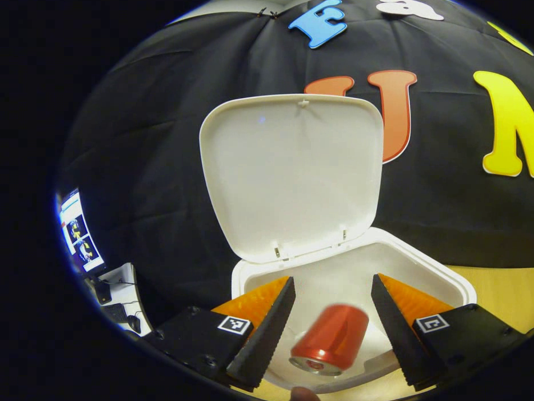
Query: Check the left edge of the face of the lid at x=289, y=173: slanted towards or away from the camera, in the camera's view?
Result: towards the camera
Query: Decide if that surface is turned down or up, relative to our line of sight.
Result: down
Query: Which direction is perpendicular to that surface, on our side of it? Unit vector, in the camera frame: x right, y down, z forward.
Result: (0.16, 0.33, -0.93)
